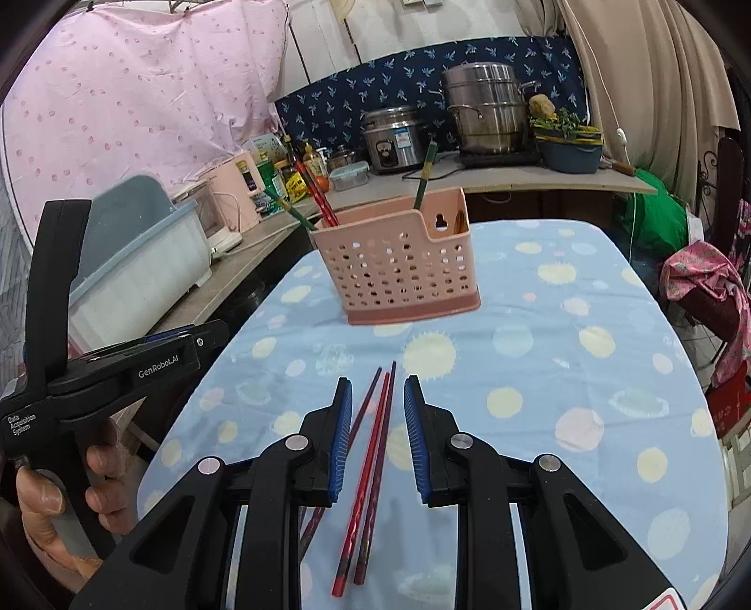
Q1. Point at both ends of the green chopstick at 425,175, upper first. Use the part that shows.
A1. 434,141 and 416,209

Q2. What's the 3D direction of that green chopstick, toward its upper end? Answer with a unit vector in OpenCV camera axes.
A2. x=0.16, y=-0.69, z=-0.71

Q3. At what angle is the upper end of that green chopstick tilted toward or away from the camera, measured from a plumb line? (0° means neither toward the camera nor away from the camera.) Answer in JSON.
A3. {"direction": "toward", "degrees": 8}

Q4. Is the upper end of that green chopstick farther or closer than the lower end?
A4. Closer.

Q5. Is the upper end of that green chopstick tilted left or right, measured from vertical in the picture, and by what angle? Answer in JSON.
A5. {"direction": "right", "degrees": 15}

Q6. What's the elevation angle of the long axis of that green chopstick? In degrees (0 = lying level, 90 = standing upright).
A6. 63°.

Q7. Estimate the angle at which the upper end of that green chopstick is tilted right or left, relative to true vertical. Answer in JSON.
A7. {"direction": "right", "degrees": 26}

